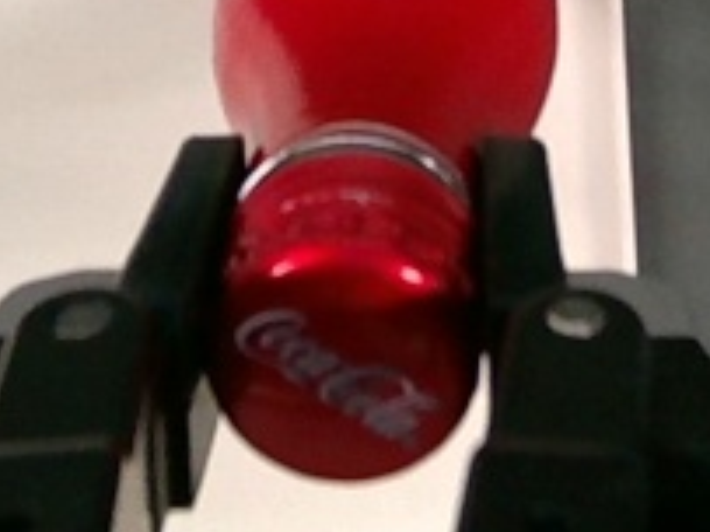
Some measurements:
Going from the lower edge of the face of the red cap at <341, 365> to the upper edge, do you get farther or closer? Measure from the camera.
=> Closer.
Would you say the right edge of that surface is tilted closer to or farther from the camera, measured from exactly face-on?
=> Closer to the camera.
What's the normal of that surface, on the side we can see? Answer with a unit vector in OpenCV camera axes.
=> x=-0.14, y=0.55, z=-0.82
